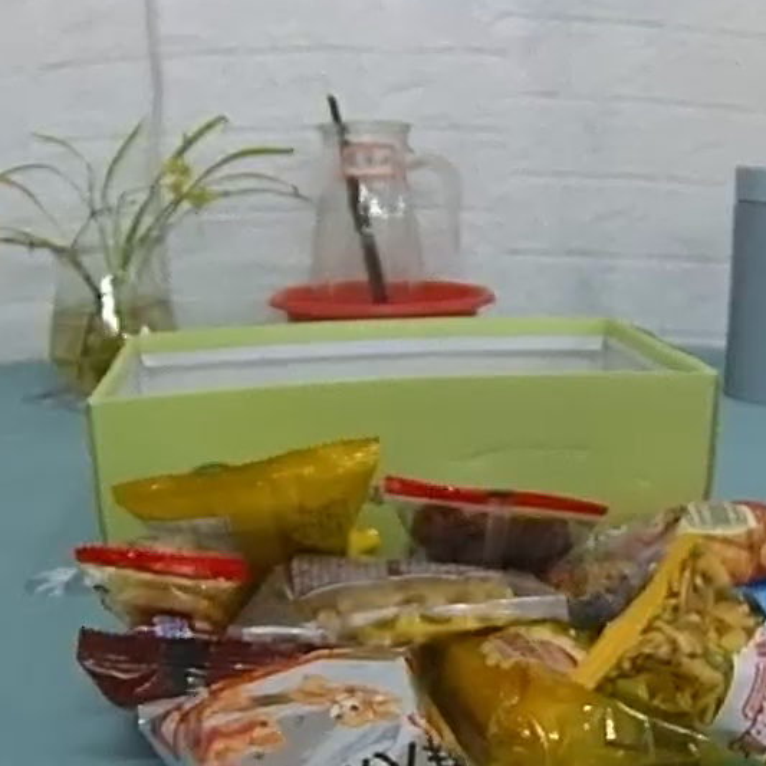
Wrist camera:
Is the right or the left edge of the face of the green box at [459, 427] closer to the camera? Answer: Left
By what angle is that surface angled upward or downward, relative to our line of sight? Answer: Down by 14 degrees
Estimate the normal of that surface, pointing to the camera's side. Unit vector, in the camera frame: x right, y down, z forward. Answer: (0.11, 0.19, -0.97)
